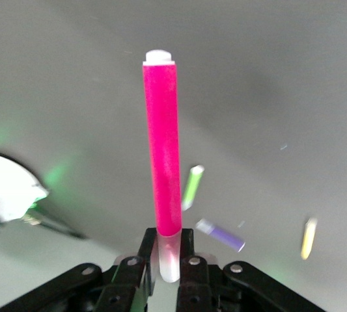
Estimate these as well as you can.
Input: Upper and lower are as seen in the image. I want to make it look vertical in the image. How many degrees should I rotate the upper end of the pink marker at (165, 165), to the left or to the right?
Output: Turn it 3 deg right
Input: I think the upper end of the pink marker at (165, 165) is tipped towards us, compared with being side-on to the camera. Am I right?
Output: Yep
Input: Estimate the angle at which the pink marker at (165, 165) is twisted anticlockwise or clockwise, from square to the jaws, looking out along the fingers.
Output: 0 deg
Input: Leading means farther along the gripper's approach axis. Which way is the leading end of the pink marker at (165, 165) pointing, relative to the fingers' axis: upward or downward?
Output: Down
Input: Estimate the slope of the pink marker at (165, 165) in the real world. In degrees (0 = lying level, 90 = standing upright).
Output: 25 deg
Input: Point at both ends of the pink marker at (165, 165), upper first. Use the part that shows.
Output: (159, 50) and (171, 282)
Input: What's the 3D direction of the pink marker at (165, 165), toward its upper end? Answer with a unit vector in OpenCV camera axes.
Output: (-0.04, -0.93, -0.36)
